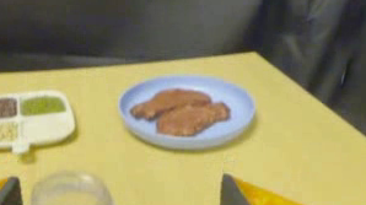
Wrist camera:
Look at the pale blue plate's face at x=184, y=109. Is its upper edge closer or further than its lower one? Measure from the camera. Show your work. Normal (right, down, forward): [-0.04, -0.85, -0.53]
Result: further
